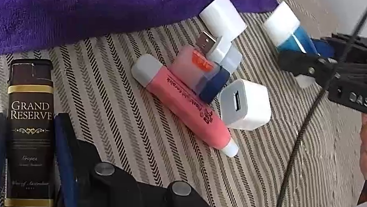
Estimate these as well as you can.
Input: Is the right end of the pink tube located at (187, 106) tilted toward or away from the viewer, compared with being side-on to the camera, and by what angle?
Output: 15 degrees away from the viewer.
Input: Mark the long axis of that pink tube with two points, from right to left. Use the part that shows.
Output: (235, 154) and (135, 60)
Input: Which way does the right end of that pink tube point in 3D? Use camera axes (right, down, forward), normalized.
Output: x=0.74, y=0.64, z=0.22
